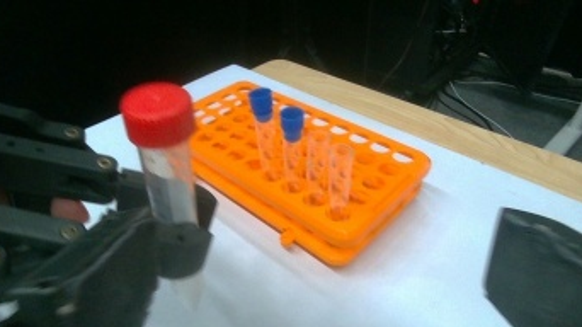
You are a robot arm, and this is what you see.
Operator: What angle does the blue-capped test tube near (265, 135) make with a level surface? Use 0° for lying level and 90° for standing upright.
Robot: 82°
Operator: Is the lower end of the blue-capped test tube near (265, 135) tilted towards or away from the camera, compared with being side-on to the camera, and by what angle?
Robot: 41° away
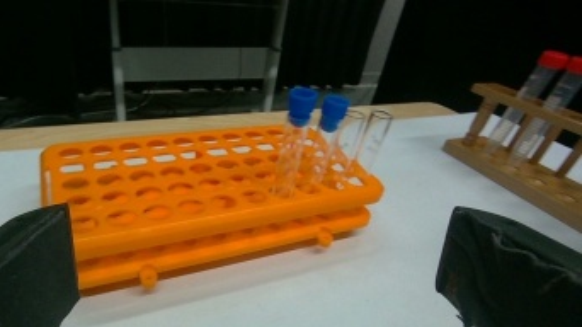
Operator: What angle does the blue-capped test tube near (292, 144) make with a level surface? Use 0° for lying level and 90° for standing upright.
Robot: 83°
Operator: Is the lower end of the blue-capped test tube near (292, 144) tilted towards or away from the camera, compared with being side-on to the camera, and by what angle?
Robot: 33° away
